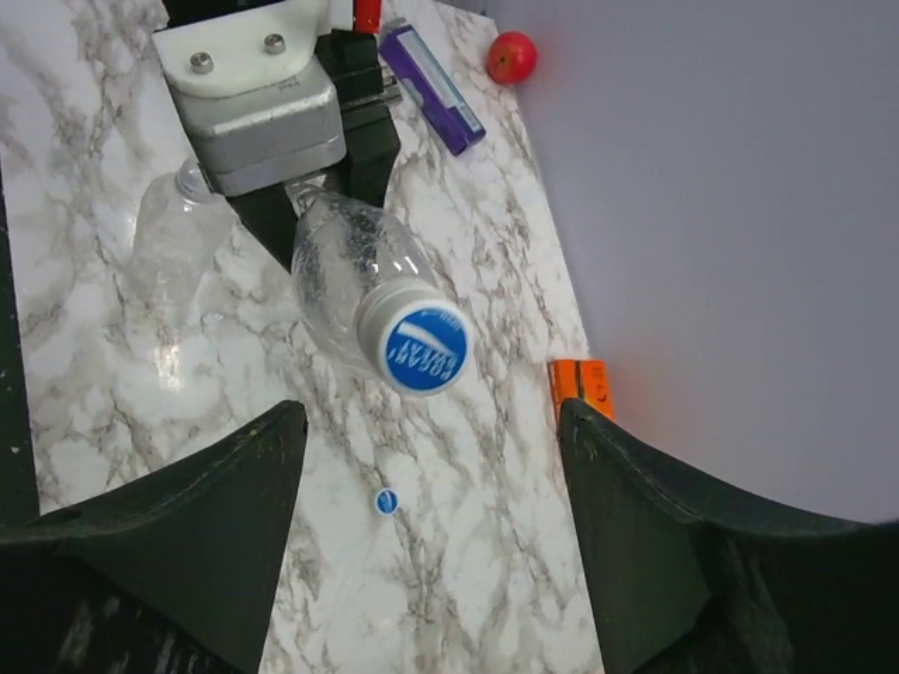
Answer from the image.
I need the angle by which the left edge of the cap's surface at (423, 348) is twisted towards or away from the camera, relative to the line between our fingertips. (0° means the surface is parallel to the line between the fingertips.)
Towards the camera by 19°.
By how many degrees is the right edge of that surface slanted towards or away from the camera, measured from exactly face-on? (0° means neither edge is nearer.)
Away from the camera by 17°.
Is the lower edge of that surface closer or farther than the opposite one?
Farther.
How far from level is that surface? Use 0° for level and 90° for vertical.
37°.
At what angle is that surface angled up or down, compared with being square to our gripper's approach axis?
Up by 31°.
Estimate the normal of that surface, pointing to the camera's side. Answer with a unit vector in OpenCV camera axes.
[0.32, 0.31, -0.90]
